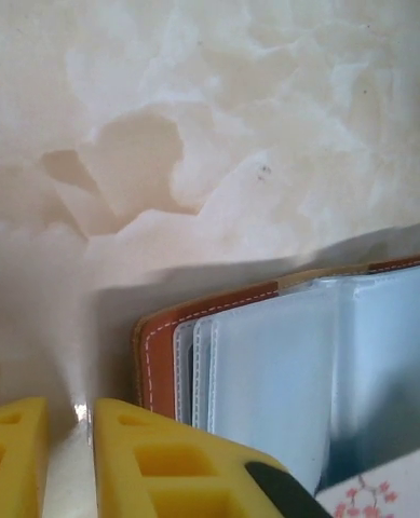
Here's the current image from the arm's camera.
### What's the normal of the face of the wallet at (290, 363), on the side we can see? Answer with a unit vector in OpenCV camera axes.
x=0.71, y=0.07, z=-0.70

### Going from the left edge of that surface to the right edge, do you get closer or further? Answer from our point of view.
Further

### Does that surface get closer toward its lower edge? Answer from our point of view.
No

